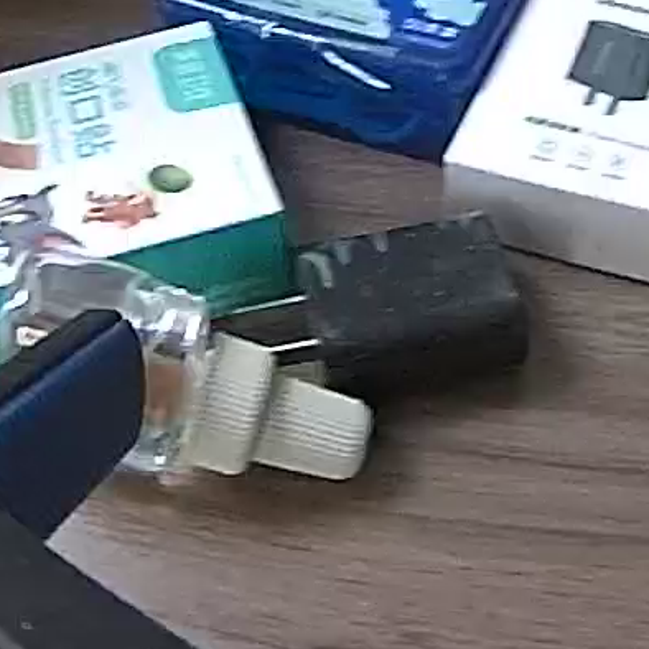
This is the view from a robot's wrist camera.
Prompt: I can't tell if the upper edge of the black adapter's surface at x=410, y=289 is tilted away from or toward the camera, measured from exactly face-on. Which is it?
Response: Away

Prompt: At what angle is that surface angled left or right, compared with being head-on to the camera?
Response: 2 degrees left

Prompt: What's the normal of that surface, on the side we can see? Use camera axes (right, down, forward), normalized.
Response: [-0.07, -0.61, -0.79]

